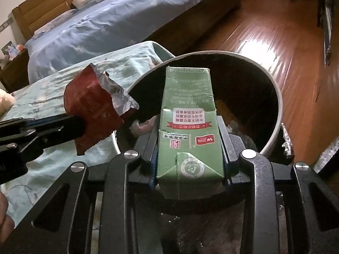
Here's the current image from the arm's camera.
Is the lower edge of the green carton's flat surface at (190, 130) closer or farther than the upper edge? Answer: Closer.
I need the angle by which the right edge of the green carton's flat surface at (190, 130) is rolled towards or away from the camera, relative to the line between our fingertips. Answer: Towards by 1°.
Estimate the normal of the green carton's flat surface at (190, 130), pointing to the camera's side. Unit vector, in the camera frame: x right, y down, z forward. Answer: (-0.08, -0.52, -0.85)
